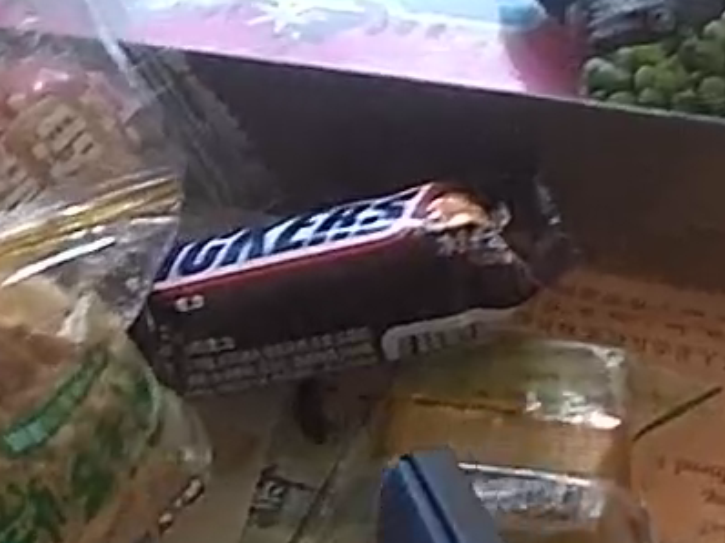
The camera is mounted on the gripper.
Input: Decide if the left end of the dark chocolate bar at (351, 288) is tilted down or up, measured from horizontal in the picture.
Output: down
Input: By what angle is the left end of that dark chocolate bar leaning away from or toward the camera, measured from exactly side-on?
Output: away by 8 deg
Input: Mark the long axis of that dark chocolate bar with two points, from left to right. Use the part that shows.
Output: (138, 331) and (562, 241)
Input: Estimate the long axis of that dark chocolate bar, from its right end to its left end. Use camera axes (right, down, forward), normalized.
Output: [-0.97, 0.20, 0.12]
